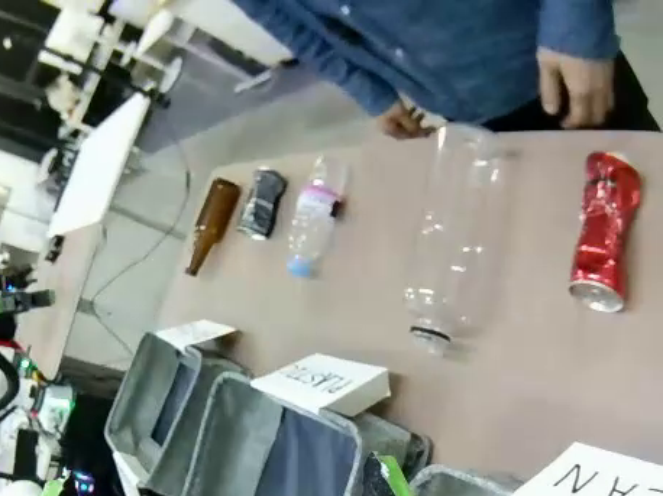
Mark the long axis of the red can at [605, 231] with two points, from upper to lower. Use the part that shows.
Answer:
[616, 153] and [589, 308]
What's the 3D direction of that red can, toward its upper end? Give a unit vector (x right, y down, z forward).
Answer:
[0.35, -0.90, 0.26]
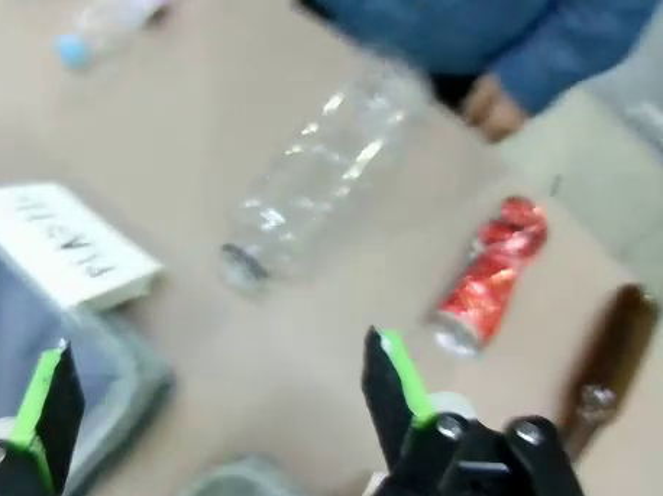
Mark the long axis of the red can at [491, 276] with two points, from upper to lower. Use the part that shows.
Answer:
[528, 200] and [450, 350]
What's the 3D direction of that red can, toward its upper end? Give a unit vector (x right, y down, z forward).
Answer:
[0.55, -0.75, 0.38]
